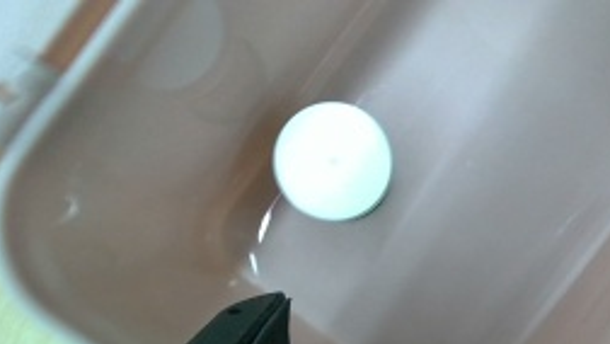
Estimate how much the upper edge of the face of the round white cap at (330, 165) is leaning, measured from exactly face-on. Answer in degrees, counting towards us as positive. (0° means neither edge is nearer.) -8
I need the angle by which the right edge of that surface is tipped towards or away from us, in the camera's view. Towards by 8°
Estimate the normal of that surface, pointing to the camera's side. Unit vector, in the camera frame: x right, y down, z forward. x=-0.18, y=-0.13, z=-0.98
